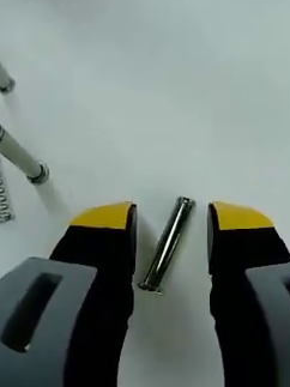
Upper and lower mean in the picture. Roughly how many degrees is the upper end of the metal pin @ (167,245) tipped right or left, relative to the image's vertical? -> 23 degrees right
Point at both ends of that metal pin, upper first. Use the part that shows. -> (186,198) and (147,291)
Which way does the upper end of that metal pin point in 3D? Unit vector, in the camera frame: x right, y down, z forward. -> [0.40, -0.89, 0.22]
